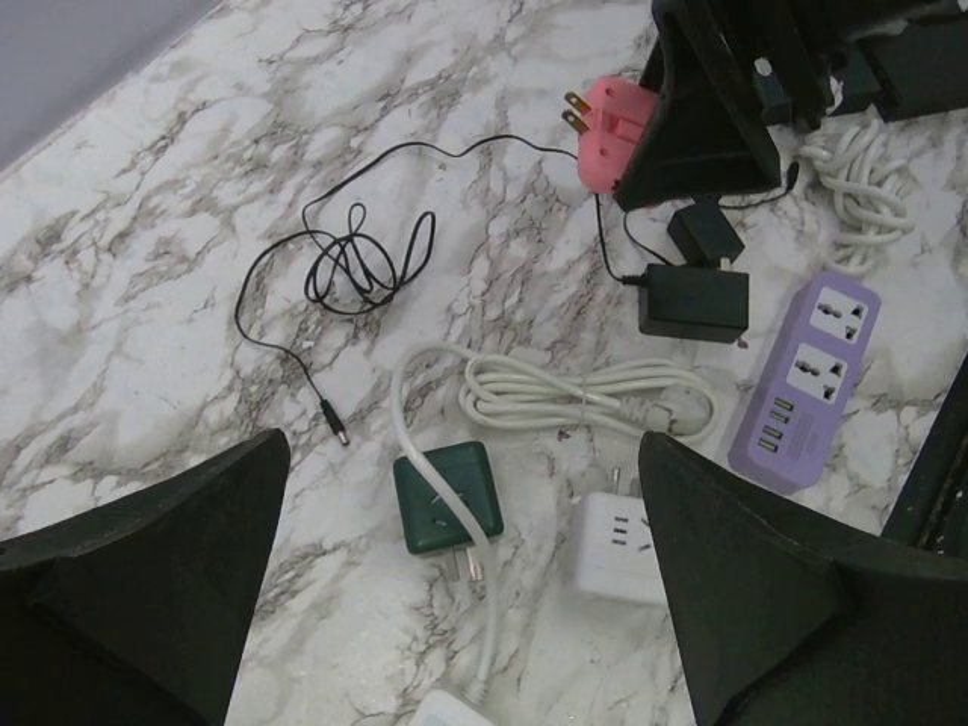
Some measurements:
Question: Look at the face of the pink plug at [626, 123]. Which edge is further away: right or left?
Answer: right

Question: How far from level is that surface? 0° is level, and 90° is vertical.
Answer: 18°

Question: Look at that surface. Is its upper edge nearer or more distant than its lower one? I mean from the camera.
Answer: more distant

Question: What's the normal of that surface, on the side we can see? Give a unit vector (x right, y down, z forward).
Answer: x=0.30, y=-0.27, z=-0.92

